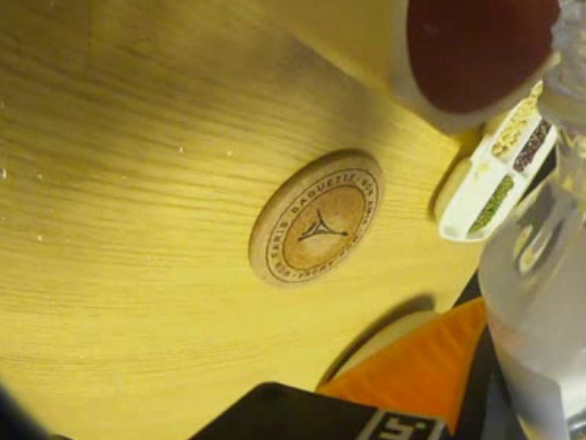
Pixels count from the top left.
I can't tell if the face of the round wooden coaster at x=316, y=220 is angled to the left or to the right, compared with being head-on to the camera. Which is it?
to the right
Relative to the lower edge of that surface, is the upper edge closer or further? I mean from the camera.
closer
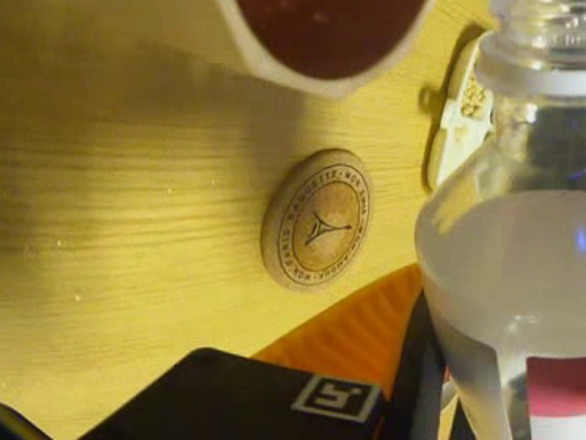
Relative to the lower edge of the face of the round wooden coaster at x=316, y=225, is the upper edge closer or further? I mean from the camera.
closer
